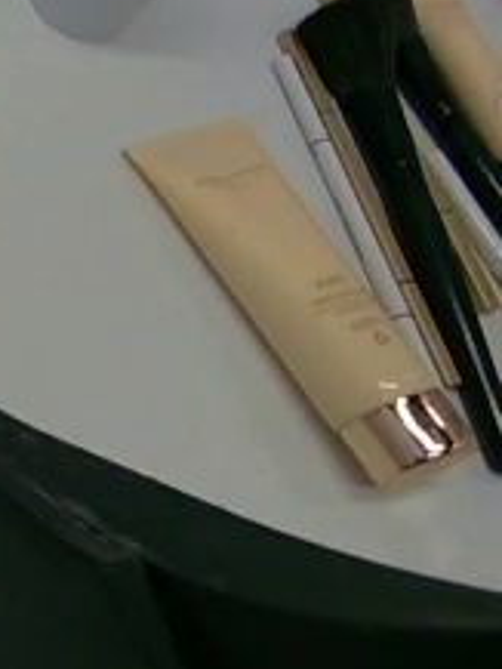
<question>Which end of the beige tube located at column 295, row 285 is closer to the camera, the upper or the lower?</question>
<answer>Lower</answer>
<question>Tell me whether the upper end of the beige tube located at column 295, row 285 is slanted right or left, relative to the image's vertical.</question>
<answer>Left</answer>
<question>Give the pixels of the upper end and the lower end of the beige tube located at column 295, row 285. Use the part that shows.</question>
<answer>column 175, row 121 and column 429, row 469</answer>
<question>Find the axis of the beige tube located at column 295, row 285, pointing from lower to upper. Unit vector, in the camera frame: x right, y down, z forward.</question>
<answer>[-0.47, -0.82, 0.32]</answer>
